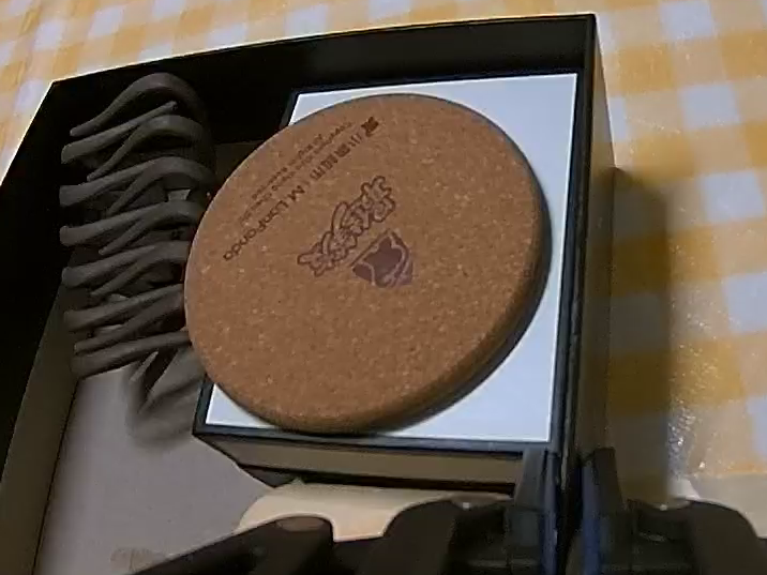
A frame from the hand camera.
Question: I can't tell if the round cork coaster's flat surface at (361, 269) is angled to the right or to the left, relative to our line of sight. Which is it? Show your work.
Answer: Normal (right, down, forward): [-0.34, -0.46, -0.82]
Result: Left

